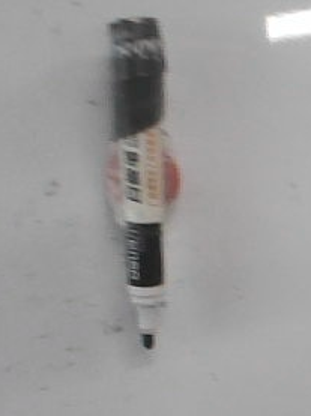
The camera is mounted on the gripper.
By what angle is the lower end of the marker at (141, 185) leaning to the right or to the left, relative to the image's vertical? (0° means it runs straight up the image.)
2 deg right.
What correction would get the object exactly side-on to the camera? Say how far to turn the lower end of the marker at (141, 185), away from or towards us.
Turn it 12 deg towards us.
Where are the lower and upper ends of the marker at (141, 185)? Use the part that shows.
(146, 348) and (135, 17)
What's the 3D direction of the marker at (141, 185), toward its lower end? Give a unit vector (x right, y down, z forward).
[0.02, 0.97, 0.23]
